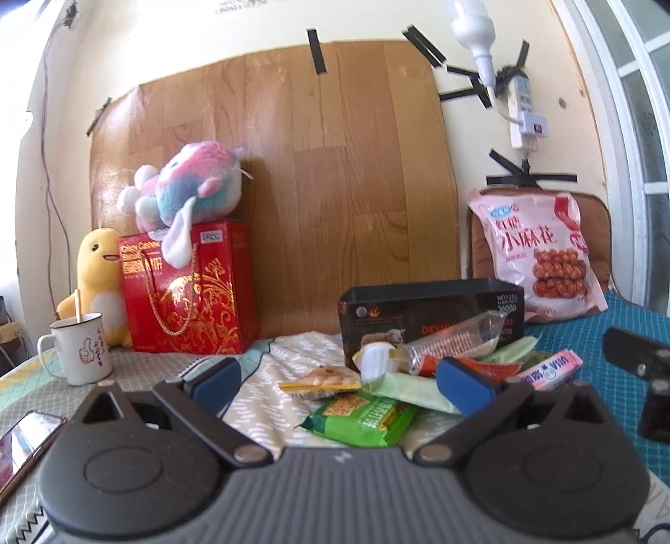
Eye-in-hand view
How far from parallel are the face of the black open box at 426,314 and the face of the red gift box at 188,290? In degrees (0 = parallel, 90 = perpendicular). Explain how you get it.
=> Normal (right, down, forward): [-0.15, 0.04, -0.99]
Other normal: [0.00, 0.09, -1.00]
Result: 9°
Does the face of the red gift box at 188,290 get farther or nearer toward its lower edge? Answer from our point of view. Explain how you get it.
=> Normal (right, down, forward): [0.00, 0.09, -1.00]
Result: farther
